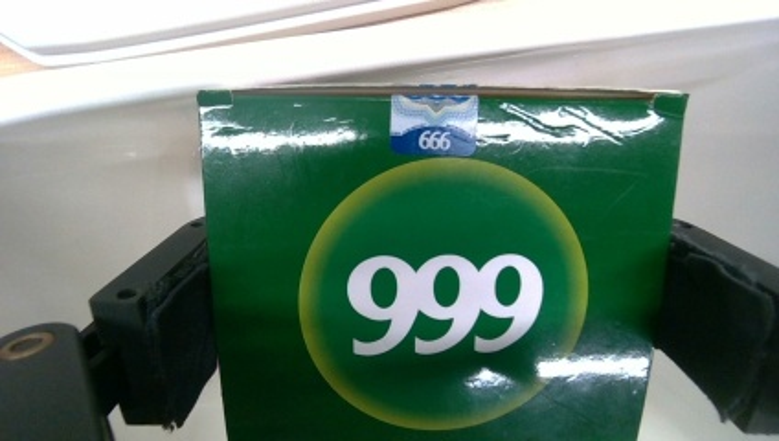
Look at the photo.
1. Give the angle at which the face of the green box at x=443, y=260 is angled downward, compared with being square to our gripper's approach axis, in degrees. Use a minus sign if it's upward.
-7
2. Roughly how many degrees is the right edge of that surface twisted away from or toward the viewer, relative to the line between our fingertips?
3° away from the viewer
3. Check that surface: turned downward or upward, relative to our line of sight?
downward
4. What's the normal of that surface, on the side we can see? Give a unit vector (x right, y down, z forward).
[0.05, 0.18, -0.98]
